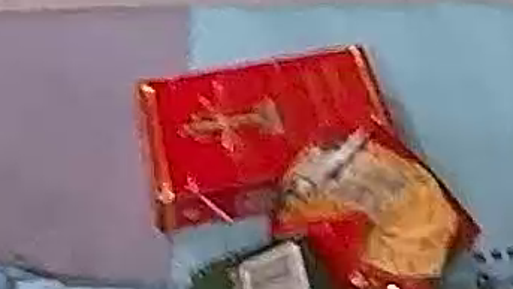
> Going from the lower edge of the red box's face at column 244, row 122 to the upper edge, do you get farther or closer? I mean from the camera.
farther
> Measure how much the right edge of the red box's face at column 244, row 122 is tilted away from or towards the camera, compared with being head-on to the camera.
3 deg towards
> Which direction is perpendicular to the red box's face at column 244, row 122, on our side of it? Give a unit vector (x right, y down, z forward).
[-0.03, -0.63, -0.77]
